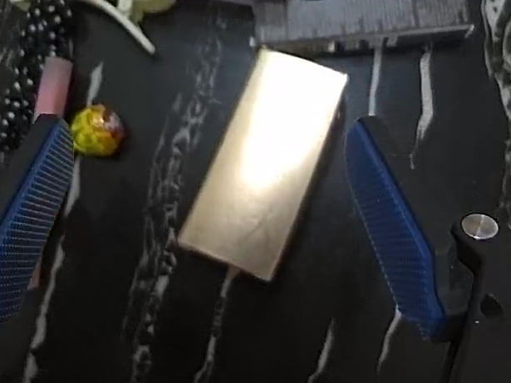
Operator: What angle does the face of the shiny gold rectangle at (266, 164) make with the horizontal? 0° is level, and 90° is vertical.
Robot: 1 degree.
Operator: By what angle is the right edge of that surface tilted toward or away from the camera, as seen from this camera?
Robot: Toward the camera by 6 degrees.
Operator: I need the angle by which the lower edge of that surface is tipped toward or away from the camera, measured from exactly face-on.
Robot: Toward the camera by 8 degrees.
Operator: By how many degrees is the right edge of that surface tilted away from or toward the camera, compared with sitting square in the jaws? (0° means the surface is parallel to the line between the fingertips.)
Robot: Toward the camera by 12 degrees.
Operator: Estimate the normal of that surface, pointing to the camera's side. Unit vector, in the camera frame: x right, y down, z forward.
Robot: x=-0.12, y=-0.08, z=-0.99
